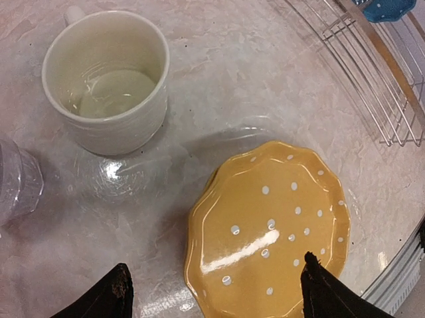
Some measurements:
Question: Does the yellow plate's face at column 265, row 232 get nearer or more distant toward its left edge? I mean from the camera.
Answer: Nearer

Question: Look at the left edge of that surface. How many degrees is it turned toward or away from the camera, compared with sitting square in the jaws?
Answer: 23° toward the camera

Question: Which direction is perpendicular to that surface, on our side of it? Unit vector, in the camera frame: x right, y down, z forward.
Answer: [0.38, -0.13, -0.92]

